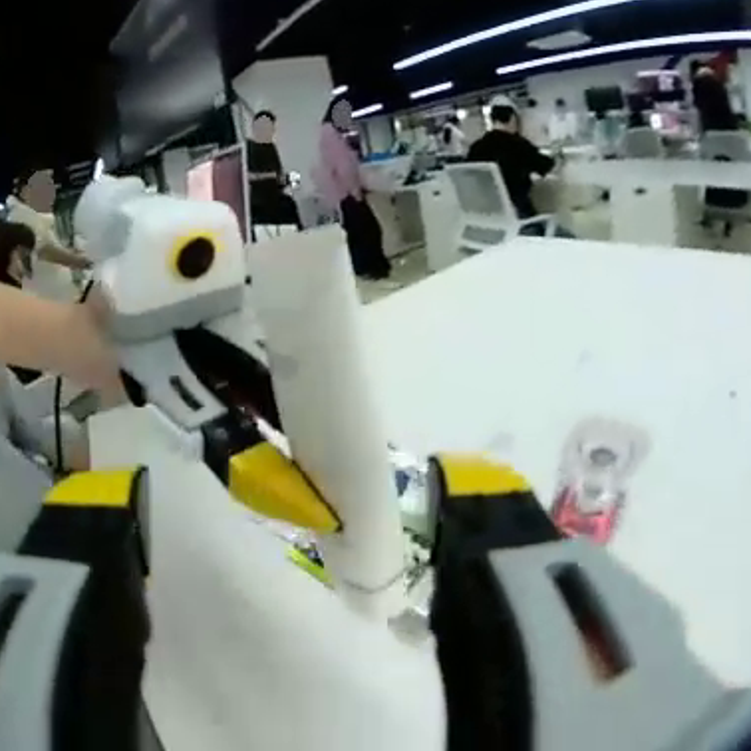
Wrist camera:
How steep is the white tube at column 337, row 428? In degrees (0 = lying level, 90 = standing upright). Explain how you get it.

Ends: upper column 286, row 234; lower column 385, row 617
Axis, lower to upper (right, down, forward): x=-0.22, y=-0.93, z=-0.30
Up: x=-0.14, y=-0.86, z=-0.49
Result: 77 degrees.

